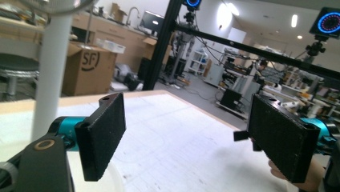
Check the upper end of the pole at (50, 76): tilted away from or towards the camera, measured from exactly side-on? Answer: towards
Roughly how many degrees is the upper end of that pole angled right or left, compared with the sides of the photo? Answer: right by 10 deg
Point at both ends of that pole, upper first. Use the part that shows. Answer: (61, 11) and (39, 141)
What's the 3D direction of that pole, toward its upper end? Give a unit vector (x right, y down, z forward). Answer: (0.35, -0.89, -0.29)
